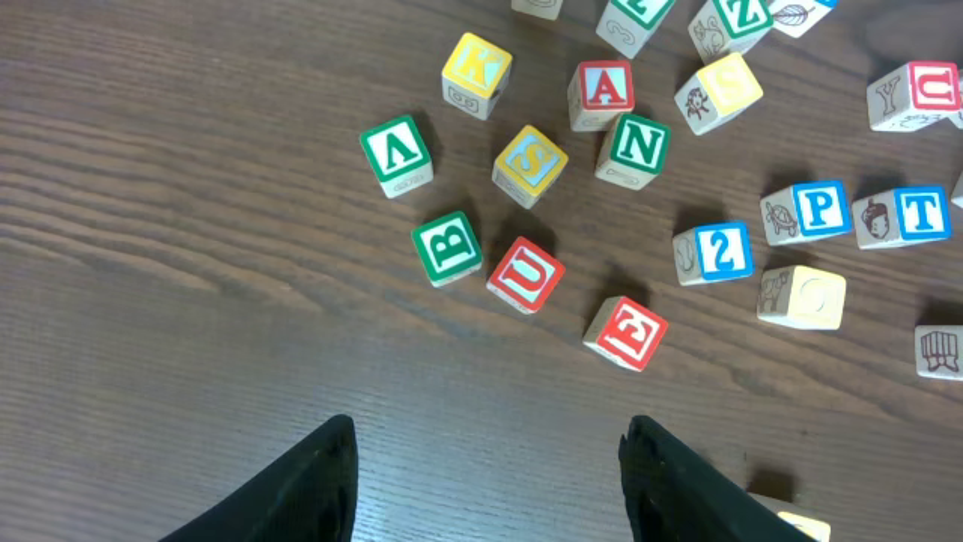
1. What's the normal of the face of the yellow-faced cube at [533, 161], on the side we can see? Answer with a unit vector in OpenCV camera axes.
x=0.02, y=-0.09, z=-1.00
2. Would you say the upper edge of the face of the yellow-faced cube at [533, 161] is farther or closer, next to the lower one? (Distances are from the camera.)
Farther.
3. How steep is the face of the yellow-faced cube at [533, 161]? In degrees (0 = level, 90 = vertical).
3°.
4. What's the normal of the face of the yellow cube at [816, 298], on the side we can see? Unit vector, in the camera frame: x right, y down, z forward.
x=0.03, y=-0.09, z=-1.00
